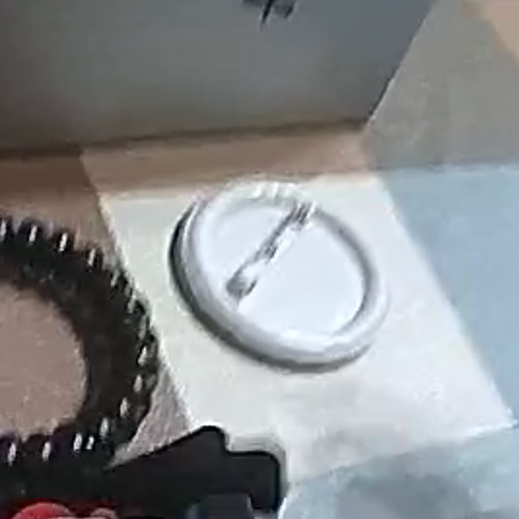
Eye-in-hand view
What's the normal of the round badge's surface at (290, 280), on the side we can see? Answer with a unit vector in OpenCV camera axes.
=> (0.36, -0.61, -0.70)
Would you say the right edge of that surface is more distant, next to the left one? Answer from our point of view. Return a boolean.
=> True
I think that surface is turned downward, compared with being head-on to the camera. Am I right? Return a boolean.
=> False
